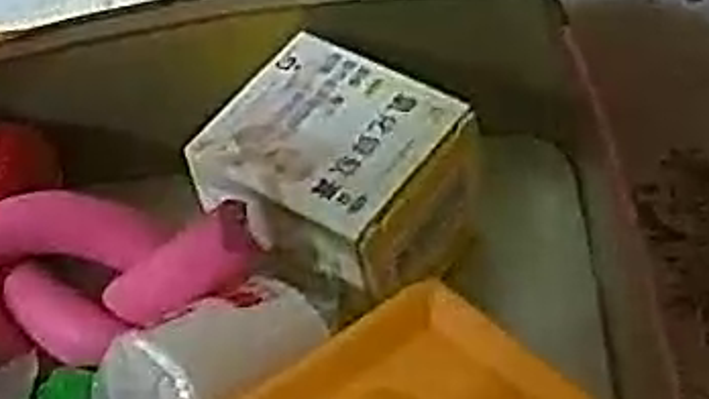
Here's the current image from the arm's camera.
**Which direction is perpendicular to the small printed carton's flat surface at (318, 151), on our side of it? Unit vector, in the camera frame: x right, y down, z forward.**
x=-0.14, y=-0.62, z=-0.77

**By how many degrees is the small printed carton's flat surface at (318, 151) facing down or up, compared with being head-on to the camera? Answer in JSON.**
{"direction": "up", "degrees": 41}

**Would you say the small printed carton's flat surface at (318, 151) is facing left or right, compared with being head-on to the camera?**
Left.

